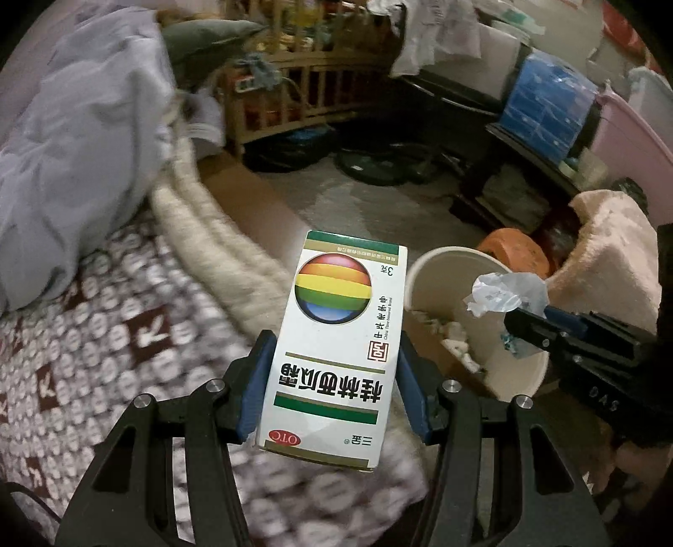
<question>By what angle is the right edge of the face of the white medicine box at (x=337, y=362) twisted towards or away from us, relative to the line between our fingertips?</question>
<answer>Towards by 1°</answer>
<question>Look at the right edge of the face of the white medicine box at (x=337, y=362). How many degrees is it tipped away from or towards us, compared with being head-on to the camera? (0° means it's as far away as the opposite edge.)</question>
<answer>Away by 1°</answer>
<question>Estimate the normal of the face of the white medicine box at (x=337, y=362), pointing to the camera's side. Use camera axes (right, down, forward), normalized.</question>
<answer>(0.02, -0.41, -0.91)</answer>
